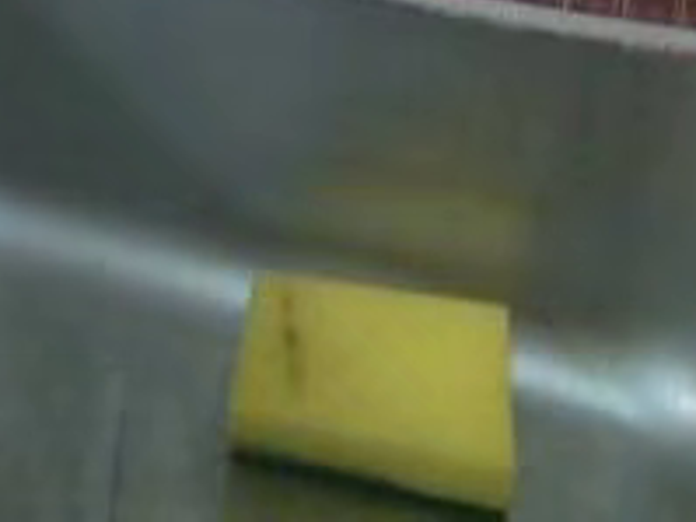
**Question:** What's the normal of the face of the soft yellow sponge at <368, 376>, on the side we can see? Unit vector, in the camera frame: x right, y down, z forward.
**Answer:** [0.01, -0.65, -0.76]

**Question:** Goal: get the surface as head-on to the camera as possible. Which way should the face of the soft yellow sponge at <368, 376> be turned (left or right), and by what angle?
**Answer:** Turn it left by 1 degree

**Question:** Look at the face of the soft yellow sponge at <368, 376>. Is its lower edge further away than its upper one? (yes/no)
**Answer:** No

